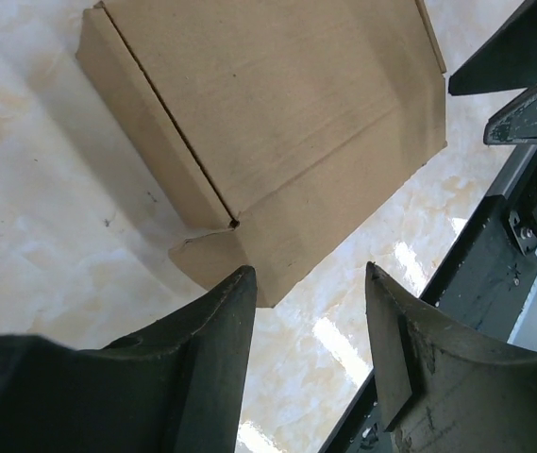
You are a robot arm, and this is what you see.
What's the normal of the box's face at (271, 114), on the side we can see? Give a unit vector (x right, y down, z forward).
[0.47, -0.02, -0.88]
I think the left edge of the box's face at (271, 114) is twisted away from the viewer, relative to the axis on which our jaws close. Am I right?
No.
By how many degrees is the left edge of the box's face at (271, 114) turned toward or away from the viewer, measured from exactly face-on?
30 degrees toward.
